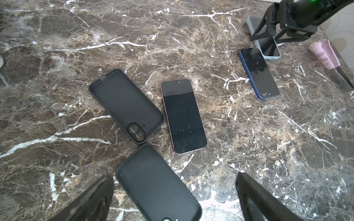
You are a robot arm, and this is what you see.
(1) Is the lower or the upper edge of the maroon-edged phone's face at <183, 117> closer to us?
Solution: The lower edge.
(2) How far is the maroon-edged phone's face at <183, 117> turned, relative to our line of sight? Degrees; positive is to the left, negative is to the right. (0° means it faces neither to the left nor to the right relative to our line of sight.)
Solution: -14
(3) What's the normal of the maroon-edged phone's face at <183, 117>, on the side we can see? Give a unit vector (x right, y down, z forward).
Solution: (0.19, -0.32, -0.93)
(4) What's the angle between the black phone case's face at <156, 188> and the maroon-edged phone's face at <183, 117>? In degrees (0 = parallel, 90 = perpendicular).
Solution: 1 deg.
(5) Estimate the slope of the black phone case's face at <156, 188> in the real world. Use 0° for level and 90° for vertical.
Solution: 1 deg.
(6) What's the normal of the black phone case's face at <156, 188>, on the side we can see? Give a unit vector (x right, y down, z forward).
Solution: (0.20, -0.32, -0.92)
